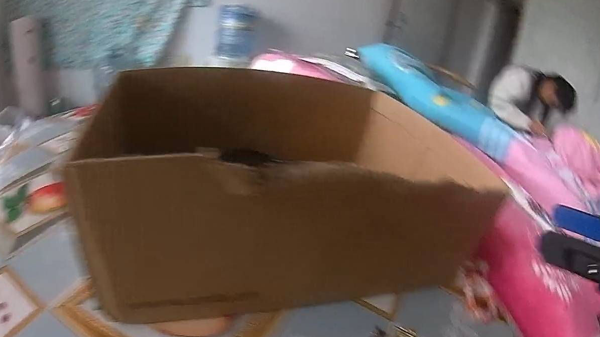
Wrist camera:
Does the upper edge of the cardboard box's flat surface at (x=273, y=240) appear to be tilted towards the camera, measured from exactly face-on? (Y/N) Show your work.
Normal (right, down, forward): (0.34, 0.52, -0.78)
Result: Y

